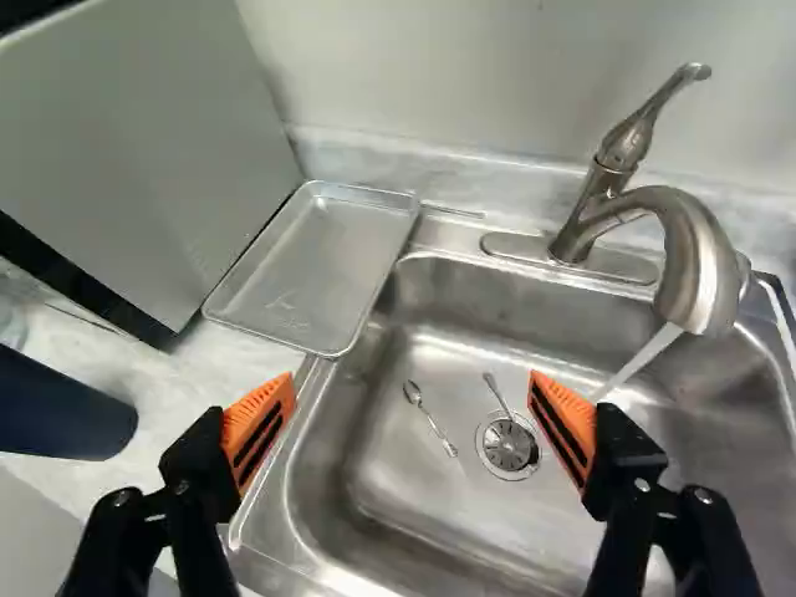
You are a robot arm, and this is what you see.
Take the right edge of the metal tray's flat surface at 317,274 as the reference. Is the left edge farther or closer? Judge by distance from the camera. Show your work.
Normal (right, down, forward): [-0.07, -0.57, -0.82]
Result: Farther
